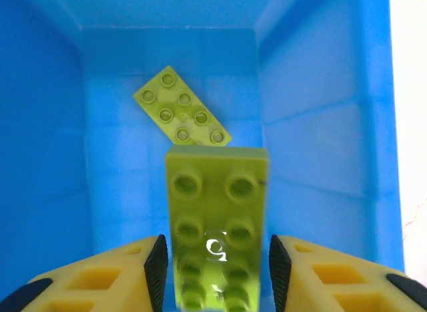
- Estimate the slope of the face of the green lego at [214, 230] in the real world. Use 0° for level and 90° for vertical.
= 23°
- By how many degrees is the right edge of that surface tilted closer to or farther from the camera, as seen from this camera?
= 5° closer
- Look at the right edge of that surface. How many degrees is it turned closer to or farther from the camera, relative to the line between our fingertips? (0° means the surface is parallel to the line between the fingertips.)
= 4° closer
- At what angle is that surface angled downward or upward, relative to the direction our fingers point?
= 6° up
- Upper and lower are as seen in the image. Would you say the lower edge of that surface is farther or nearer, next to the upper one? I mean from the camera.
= farther
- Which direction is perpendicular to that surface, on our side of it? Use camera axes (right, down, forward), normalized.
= x=-0.08, y=0.35, z=-0.93
